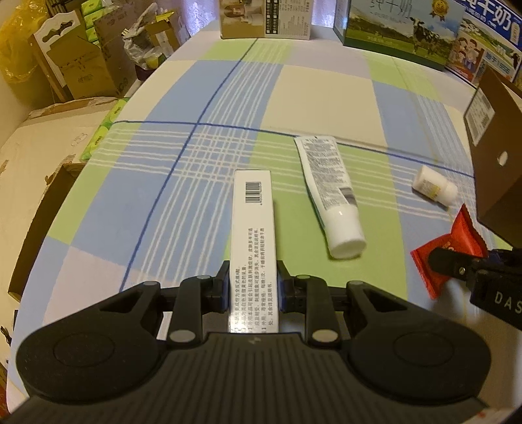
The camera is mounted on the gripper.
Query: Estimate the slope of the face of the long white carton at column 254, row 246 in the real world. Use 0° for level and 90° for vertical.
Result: 1 degree
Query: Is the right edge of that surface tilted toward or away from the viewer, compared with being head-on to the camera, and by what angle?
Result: 0 degrees
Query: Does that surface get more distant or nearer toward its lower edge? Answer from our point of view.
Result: nearer
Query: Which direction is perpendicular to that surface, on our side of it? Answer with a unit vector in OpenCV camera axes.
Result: (0.02, -0.51, -0.86)
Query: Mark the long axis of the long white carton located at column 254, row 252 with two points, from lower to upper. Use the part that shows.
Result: column 253, row 333 and column 254, row 169
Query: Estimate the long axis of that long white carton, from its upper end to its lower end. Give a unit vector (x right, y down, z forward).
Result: (0.01, 0.86, -0.51)
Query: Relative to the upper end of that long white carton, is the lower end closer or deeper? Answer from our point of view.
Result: closer
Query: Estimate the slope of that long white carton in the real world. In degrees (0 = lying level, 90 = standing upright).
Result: 1 degree
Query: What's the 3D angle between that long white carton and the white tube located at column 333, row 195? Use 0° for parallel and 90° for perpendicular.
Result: 13 degrees
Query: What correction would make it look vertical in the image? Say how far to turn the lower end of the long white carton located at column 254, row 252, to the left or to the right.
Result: 0 degrees
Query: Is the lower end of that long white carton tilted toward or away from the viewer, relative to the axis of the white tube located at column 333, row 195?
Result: away from the viewer
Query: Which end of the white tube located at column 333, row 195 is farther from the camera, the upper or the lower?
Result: the upper end
